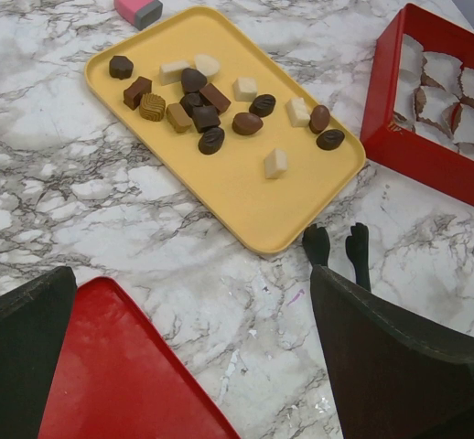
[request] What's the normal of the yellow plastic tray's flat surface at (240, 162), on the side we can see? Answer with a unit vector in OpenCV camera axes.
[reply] [0.30, -0.39, -0.87]
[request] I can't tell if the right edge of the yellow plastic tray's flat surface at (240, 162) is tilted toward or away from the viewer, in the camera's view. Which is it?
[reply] Away from the viewer.
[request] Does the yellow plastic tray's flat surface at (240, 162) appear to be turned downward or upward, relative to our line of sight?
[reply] Upward.
